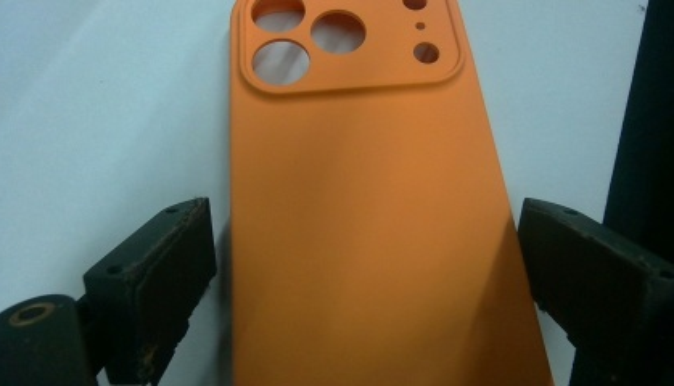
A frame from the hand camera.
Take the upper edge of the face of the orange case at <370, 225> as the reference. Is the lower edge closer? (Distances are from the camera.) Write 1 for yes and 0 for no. 1
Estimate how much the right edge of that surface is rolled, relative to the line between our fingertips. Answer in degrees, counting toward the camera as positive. 0
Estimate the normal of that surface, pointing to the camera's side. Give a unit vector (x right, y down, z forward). (0.01, -0.27, -0.96)
